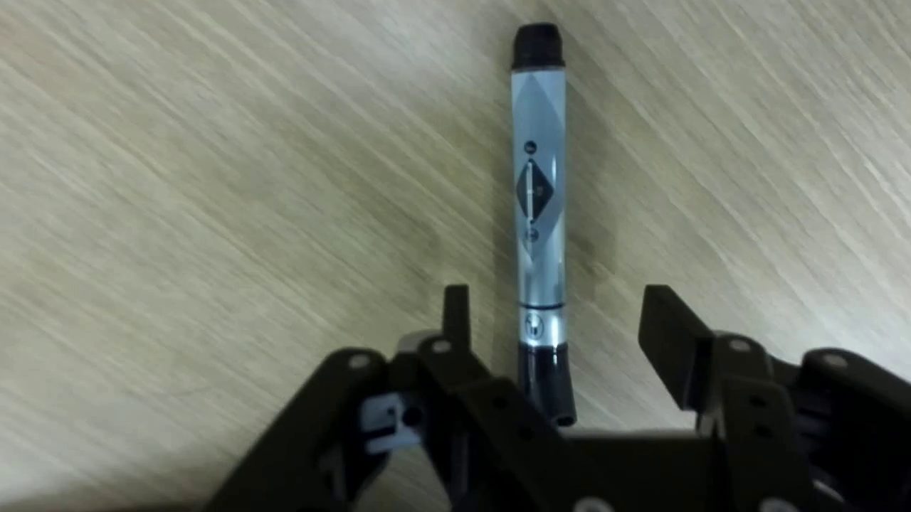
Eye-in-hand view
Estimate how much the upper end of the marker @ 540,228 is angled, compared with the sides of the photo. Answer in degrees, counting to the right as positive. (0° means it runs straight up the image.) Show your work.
Ends: upper 537,23; lower 544,425
Result: -1

